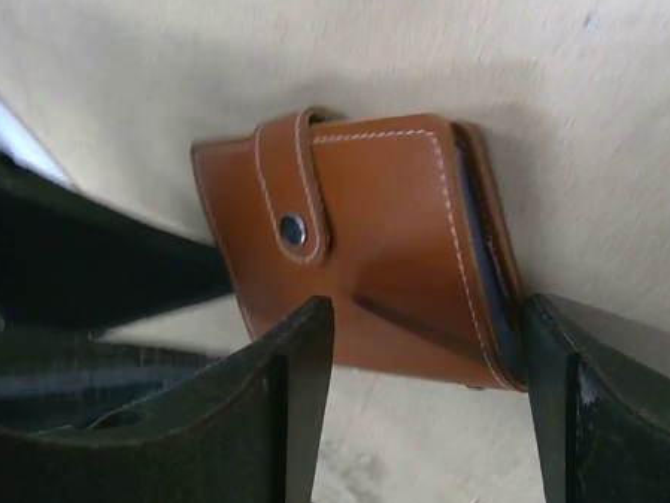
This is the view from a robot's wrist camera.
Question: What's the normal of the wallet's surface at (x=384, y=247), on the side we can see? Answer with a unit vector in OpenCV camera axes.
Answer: x=-0.67, y=0.44, z=-0.60

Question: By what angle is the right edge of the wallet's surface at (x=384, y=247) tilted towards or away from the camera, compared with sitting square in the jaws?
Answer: towards the camera by 34°

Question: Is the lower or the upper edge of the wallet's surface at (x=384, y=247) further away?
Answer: the lower edge

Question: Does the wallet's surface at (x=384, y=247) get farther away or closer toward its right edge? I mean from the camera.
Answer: closer

